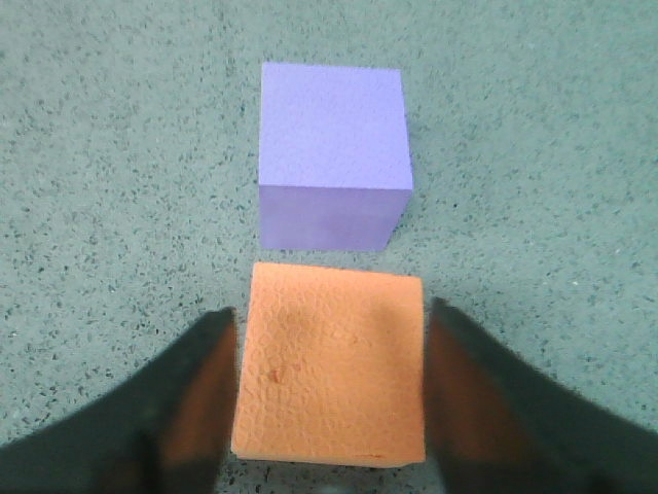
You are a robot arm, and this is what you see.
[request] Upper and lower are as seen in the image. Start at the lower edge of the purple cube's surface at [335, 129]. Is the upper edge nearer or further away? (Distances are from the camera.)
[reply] further away
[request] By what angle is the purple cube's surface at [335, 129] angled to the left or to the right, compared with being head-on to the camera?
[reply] right by 7 degrees
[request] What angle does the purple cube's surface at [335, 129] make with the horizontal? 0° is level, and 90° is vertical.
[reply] 1 degree
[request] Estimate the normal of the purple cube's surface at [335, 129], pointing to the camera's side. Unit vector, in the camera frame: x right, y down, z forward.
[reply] [0.09, -0.40, -0.91]
